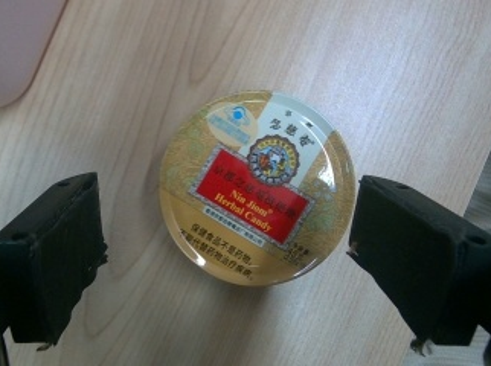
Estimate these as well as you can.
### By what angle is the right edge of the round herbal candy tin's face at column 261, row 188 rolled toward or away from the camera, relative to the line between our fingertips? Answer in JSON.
{"direction": "toward", "degrees": 2}

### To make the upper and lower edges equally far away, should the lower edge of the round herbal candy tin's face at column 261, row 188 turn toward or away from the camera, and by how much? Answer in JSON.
{"turn": "toward", "degrees": 1}

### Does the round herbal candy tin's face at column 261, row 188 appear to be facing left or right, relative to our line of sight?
right

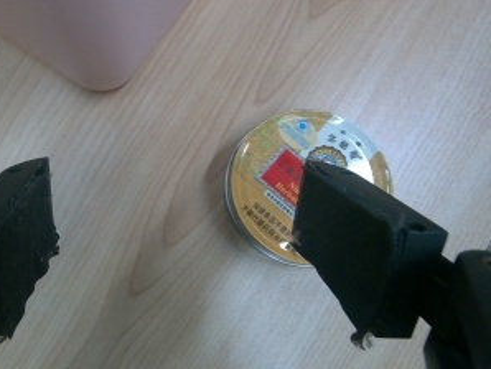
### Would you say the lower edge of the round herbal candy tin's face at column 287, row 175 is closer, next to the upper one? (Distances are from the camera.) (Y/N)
Y

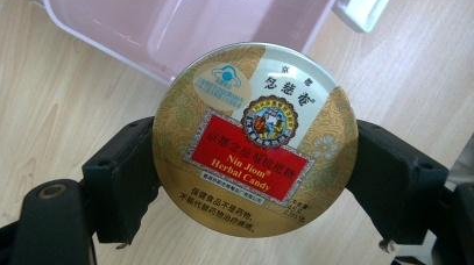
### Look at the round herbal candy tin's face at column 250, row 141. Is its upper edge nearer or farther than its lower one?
nearer

